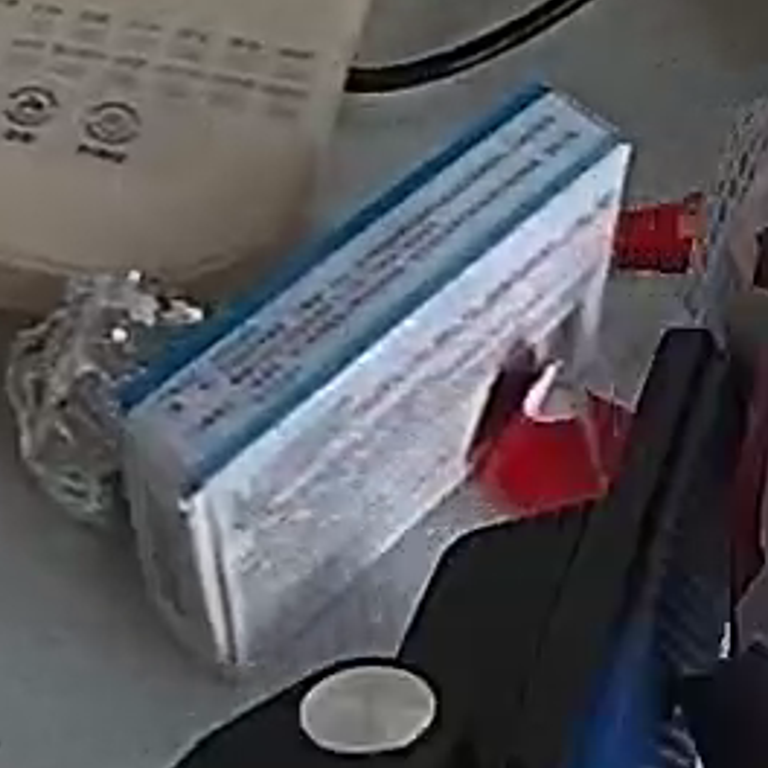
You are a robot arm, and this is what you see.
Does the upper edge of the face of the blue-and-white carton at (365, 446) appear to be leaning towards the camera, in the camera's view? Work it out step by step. Normal (right, down, forward): [0.73, 0.55, -0.41]
Result: yes
